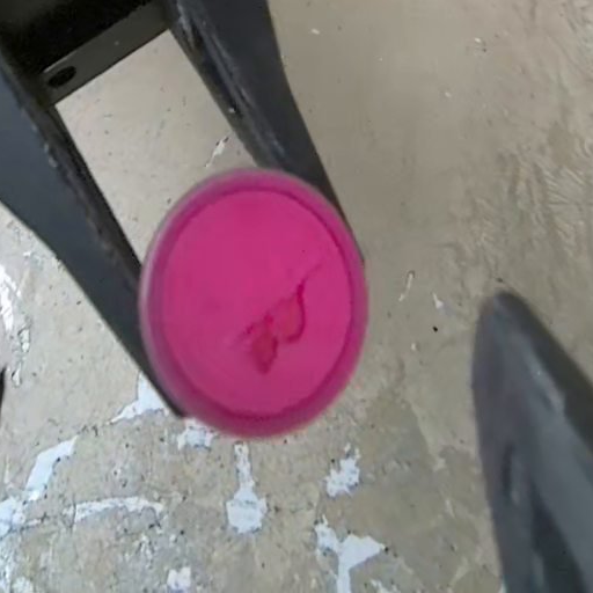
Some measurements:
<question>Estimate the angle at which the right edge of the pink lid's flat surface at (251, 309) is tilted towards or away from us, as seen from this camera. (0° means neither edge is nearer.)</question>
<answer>2° away</answer>
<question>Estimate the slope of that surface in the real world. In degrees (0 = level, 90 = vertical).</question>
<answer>9°</answer>
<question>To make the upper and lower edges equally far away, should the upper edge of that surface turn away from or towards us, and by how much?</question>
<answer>Turn it 1° towards us</answer>
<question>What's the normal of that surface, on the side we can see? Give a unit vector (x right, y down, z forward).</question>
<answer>[0.08, -0.03, -1.00]</answer>
